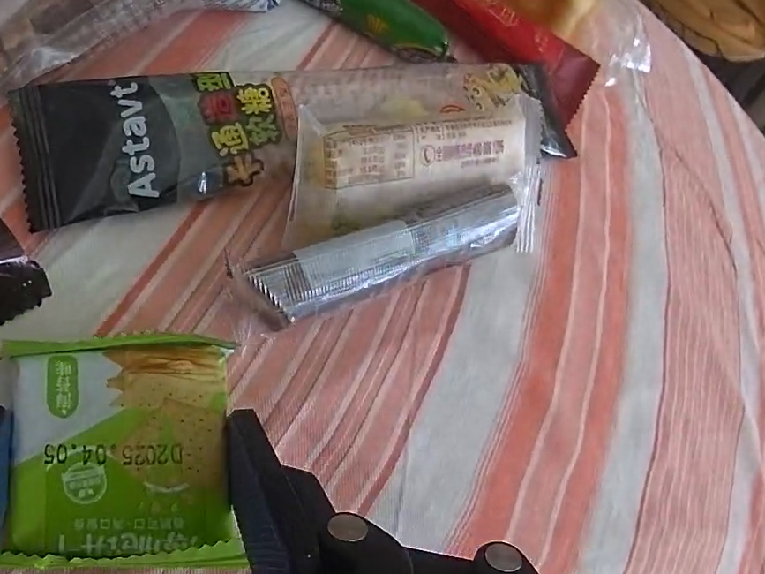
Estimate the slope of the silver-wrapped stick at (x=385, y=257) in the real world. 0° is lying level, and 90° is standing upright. 1 degree
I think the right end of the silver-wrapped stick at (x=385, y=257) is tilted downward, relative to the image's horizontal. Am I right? No
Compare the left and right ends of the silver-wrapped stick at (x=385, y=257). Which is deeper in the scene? Right
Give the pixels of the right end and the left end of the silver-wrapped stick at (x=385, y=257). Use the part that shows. (x=530, y=204) and (x=237, y=306)
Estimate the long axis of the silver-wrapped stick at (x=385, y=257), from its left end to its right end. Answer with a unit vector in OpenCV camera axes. (0.78, -0.28, 0.55)
